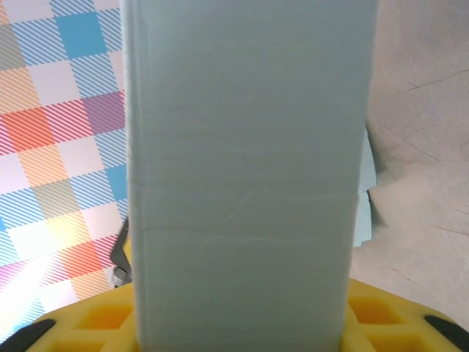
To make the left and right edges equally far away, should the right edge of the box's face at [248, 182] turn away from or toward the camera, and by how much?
turn it 4 degrees toward the camera
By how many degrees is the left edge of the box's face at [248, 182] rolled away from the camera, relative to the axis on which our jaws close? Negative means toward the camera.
-1
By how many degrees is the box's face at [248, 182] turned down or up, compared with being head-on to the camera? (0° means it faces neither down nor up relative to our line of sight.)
10 degrees down
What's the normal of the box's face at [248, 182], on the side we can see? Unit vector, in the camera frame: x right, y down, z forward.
[0.02, 0.15, -0.99]
